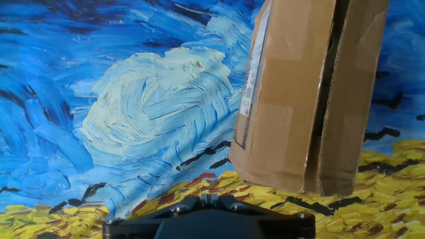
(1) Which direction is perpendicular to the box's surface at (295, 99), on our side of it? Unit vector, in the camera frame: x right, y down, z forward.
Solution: x=-0.16, y=0.00, z=-0.99
